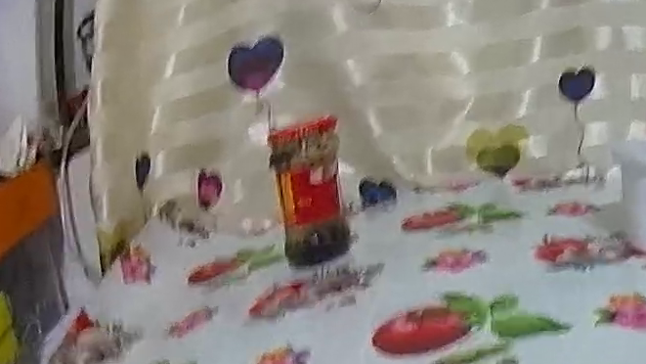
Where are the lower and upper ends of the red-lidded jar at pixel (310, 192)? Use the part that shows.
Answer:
(321, 263) and (303, 121)
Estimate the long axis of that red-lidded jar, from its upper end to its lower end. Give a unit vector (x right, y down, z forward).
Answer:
[0.19, 0.96, 0.20]
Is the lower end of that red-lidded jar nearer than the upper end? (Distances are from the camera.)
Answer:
no
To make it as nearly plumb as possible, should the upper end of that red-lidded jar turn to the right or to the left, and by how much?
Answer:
turn it 1 degree to the left
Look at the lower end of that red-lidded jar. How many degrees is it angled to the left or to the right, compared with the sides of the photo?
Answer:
8 degrees to the right
